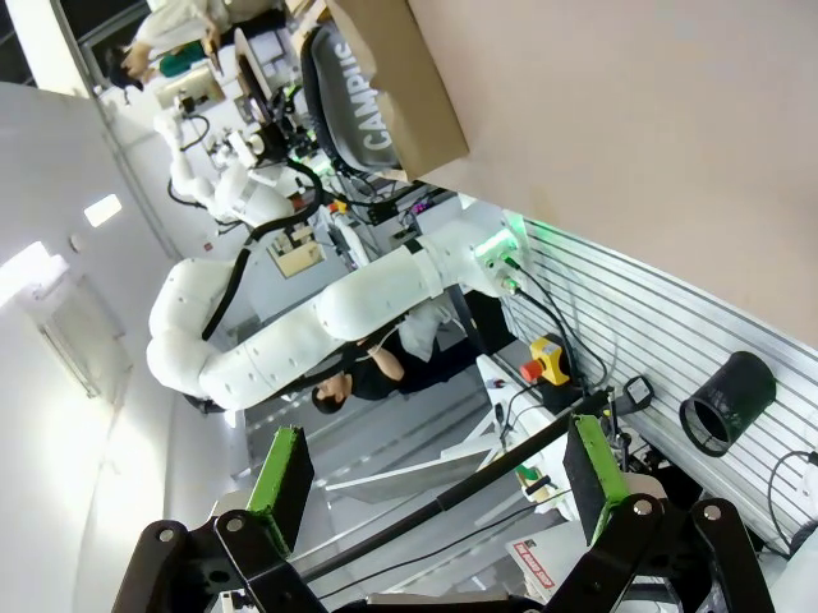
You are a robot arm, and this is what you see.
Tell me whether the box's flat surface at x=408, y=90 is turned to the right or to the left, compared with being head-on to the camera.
Right
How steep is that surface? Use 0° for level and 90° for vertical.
89 deg
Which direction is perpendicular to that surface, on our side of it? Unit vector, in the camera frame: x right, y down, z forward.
(0.37, 0.33, -0.87)
